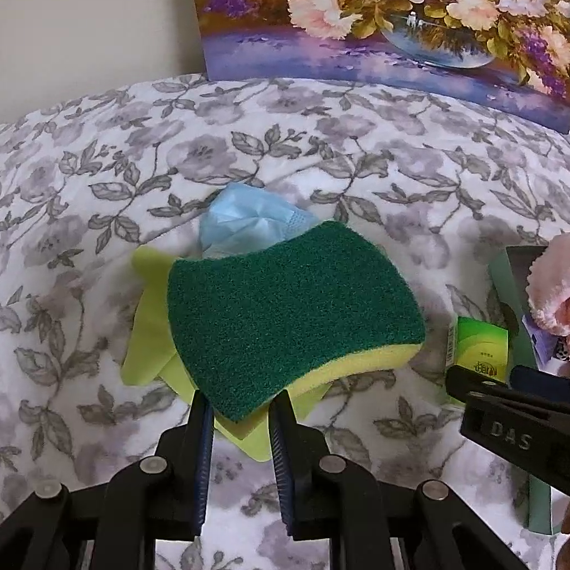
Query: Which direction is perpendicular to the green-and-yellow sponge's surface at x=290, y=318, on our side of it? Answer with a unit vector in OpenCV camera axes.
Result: (0.05, -0.60, -0.80)
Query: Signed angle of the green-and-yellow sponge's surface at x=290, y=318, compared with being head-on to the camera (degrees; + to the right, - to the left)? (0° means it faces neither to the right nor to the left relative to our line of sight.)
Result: 5
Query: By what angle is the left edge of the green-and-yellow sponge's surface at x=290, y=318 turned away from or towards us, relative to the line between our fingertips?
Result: 4 degrees away
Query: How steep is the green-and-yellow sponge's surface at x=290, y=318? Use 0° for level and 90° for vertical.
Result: 10 degrees
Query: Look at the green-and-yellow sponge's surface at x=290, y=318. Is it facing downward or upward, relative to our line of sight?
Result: Up
